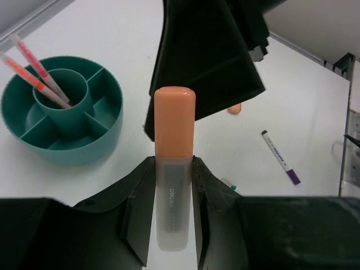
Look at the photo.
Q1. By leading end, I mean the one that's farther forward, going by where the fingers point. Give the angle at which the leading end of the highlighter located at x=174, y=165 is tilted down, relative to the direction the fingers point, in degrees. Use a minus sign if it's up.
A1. -59

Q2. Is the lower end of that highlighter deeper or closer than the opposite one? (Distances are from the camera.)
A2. deeper

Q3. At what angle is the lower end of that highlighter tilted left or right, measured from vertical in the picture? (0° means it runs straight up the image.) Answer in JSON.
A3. {"direction": "left", "degrees": 1}

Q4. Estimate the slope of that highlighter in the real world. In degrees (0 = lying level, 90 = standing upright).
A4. 43°

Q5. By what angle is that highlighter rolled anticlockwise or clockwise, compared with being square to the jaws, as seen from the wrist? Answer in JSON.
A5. {"direction": "clockwise", "degrees": 3}

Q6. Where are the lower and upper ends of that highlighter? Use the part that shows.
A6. x=172, y=251 and x=176, y=86

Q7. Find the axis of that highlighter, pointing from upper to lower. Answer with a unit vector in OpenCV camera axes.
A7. x=-0.03, y=0.95, z=0.32

